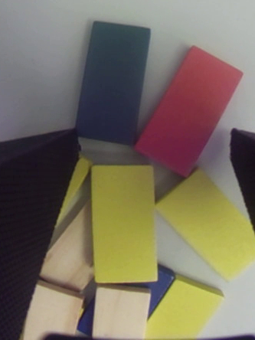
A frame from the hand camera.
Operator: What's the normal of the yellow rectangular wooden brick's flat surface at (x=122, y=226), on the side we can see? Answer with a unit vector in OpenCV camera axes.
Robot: x=-0.02, y=0.00, z=-1.00
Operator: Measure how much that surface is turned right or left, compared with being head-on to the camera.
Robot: 2 degrees left.
